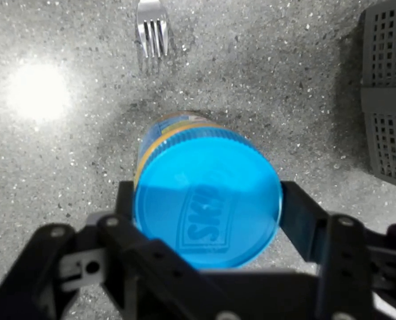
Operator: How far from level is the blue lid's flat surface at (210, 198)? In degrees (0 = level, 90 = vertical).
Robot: 5°.
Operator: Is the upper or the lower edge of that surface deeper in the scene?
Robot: The lower edge.
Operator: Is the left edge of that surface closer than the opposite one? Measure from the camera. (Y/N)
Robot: Y
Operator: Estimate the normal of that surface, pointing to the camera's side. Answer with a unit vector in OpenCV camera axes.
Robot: [0.14, 0.31, -0.94]
